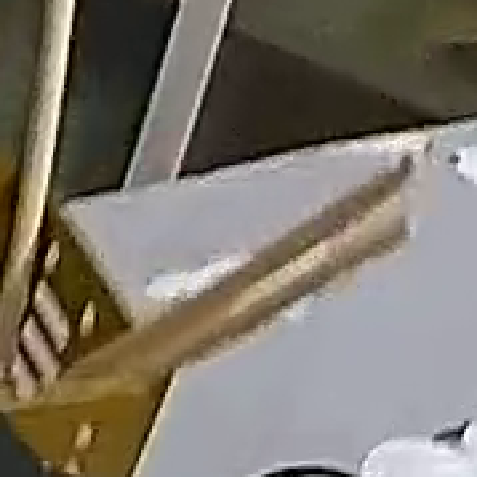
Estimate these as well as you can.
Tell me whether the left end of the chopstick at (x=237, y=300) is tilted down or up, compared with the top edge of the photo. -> down
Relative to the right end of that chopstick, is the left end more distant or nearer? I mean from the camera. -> more distant
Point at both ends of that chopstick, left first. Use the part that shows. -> (x=32, y=413) and (x=435, y=176)
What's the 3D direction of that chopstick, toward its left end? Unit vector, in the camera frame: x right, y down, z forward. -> (-0.81, 0.47, 0.34)
